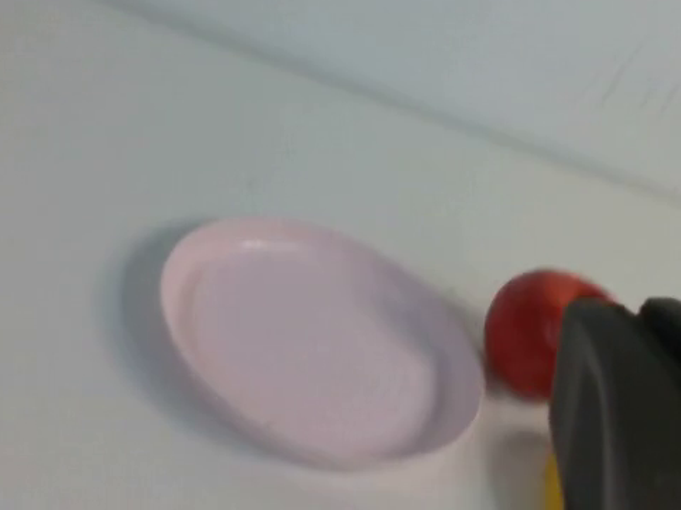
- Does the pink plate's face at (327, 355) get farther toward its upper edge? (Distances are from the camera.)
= yes
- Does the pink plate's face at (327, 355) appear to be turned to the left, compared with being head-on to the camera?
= no
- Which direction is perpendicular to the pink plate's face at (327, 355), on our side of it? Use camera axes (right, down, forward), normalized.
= x=0.39, y=-0.75, z=-0.53
